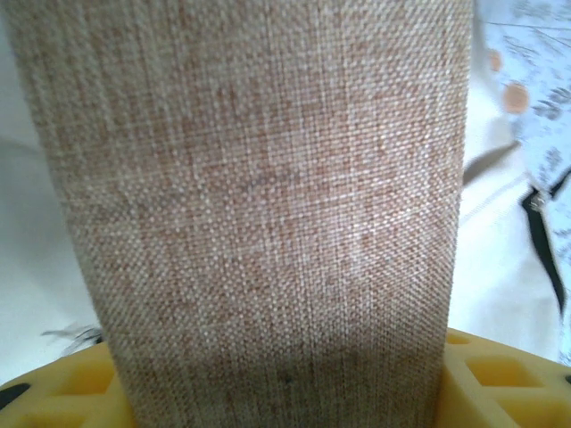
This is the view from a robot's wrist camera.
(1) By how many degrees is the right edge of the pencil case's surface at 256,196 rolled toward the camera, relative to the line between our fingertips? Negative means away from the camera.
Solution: -7
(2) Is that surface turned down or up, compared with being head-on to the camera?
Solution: down
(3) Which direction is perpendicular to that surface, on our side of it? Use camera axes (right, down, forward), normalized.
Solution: x=0.11, y=0.20, z=-0.97
